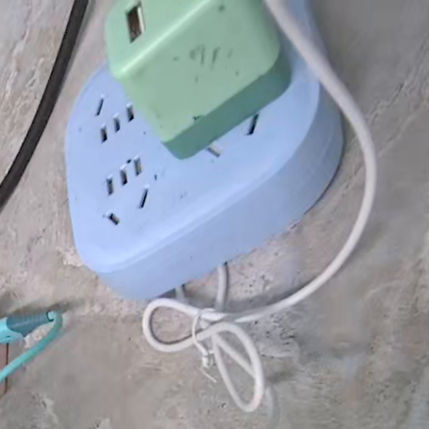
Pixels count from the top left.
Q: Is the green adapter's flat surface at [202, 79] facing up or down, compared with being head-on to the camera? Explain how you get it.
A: Normal (right, down, forward): [0.11, 0.74, -0.66]
Result: down
